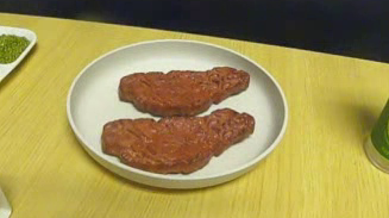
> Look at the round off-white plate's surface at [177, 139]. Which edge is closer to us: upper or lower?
The lower edge
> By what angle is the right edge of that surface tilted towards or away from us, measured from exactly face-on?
2 deg away from us
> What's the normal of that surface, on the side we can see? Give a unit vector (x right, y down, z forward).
x=0.05, y=-0.69, z=-0.72
